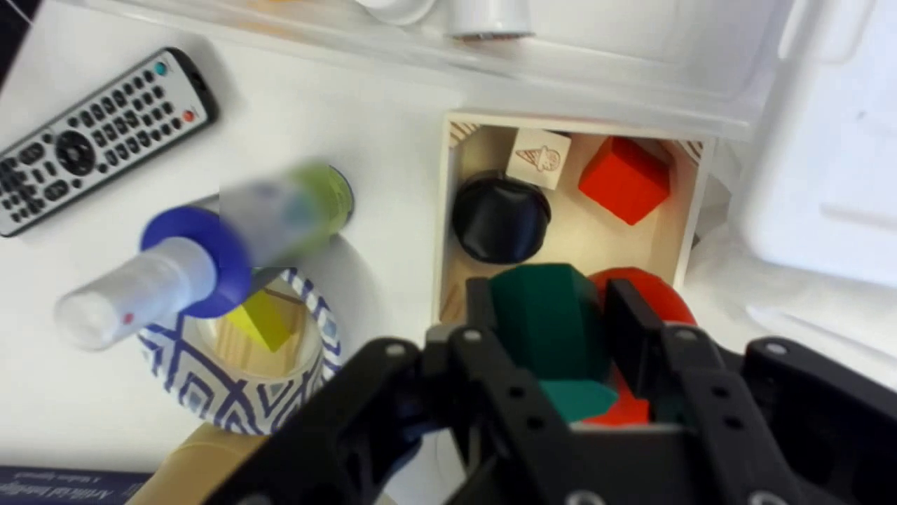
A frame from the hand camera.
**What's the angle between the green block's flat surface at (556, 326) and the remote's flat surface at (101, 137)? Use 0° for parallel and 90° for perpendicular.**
54°

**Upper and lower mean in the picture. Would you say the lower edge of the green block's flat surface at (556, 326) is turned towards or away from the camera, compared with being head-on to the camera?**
towards the camera

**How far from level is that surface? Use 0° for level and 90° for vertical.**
54°

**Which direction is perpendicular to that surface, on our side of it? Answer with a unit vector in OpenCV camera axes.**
[-0.01, -0.59, -0.81]

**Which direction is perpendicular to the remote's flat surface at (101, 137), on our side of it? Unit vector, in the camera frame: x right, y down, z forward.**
[-0.17, 0.29, -0.94]

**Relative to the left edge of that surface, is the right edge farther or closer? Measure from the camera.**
closer

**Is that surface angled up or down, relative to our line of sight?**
down

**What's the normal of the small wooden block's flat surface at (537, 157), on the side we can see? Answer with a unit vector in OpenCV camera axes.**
[0.06, 0.54, -0.84]

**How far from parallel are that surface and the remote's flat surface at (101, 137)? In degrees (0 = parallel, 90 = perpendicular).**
20°

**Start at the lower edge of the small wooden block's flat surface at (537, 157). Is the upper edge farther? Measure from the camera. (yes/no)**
no

